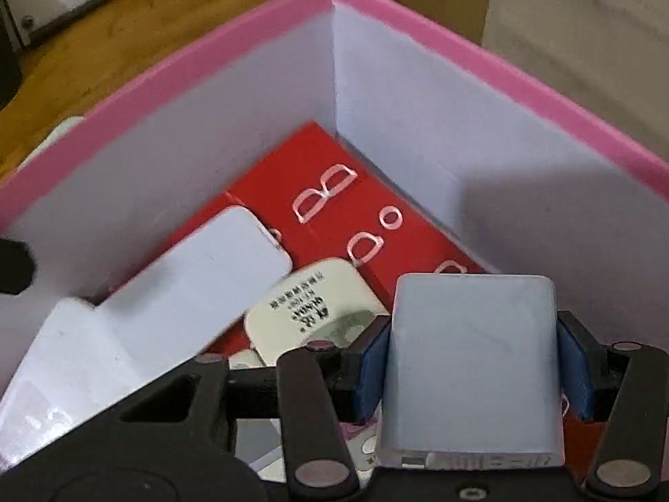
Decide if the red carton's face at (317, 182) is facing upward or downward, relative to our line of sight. Upward.
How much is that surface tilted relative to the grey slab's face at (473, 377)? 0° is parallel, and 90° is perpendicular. 23°.
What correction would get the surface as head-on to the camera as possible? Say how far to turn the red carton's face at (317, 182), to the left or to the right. 0°.
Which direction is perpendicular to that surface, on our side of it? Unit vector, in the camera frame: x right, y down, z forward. [0.03, -0.33, -0.94]
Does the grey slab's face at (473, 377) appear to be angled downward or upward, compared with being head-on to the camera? Upward.
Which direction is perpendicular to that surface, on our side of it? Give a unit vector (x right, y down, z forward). [-0.19, -0.62, -0.76]
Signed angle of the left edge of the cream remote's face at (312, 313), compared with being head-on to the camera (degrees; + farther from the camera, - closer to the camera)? 7
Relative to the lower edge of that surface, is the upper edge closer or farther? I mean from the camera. Farther.
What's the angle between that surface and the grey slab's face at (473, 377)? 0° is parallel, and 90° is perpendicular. 15°.
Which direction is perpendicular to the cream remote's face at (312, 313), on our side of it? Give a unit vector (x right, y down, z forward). [-0.07, -0.44, -0.90]
